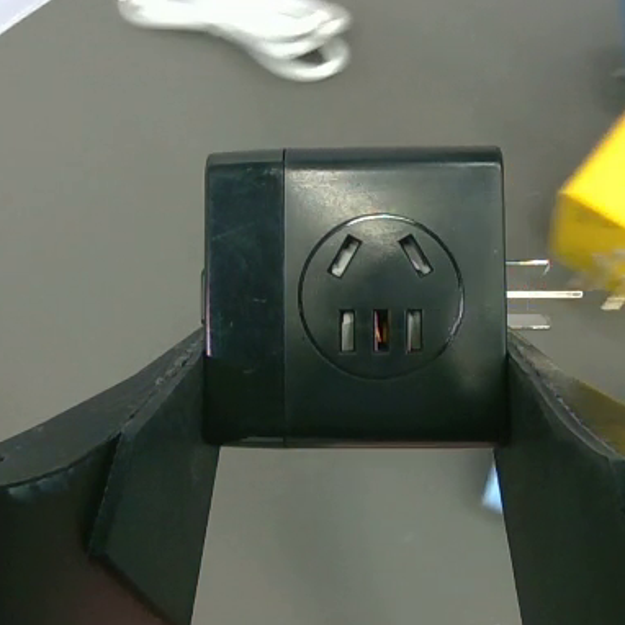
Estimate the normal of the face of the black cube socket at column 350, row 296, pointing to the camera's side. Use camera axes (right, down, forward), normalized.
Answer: x=-0.11, y=0.02, z=-0.99
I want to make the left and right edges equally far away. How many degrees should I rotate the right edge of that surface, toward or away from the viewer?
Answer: Turn it 3° away from the viewer
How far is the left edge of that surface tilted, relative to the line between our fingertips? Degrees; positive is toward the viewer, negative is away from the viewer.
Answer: -2
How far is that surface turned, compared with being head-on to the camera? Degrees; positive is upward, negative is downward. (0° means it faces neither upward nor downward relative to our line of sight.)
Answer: 0
